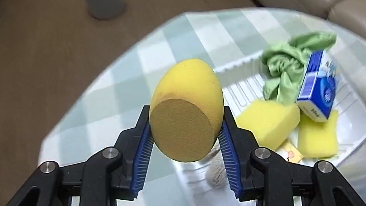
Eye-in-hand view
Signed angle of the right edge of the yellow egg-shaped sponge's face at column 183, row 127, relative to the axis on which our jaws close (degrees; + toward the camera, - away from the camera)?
15
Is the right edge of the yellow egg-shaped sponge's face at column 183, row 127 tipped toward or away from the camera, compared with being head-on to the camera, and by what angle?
Toward by 17 deg.
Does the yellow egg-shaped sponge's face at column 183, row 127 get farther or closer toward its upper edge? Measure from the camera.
Closer.
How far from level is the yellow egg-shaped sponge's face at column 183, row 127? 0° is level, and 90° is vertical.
50 deg.
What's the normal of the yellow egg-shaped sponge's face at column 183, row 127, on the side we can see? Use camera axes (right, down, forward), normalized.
[-0.25, 0.38, -0.89]
